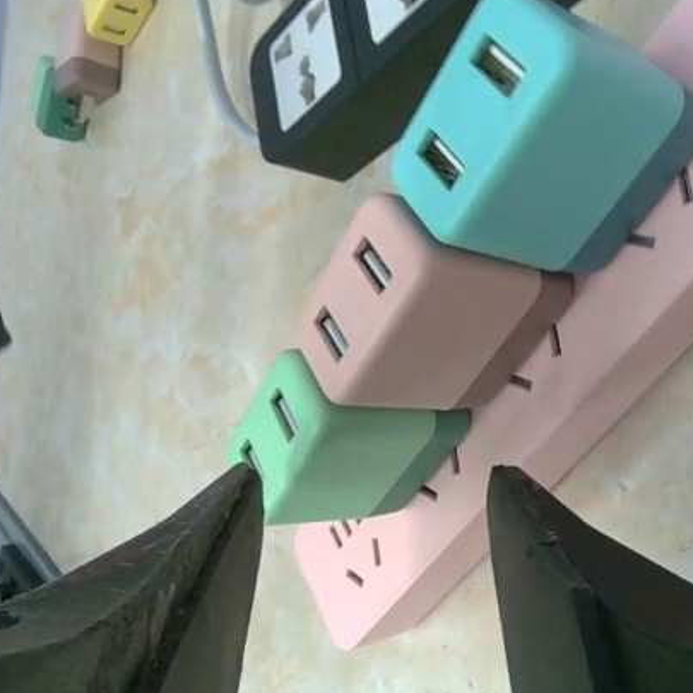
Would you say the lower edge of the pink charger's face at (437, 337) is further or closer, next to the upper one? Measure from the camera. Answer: Further
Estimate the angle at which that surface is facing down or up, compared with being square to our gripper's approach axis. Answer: 0°
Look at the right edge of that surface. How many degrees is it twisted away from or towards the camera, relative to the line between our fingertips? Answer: 25° away from the camera
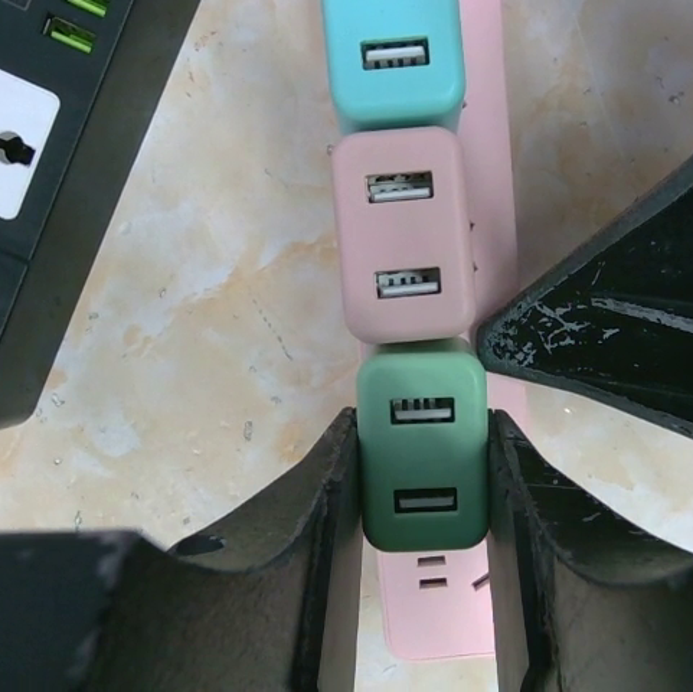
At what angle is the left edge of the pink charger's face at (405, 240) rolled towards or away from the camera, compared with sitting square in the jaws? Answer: 2° towards the camera
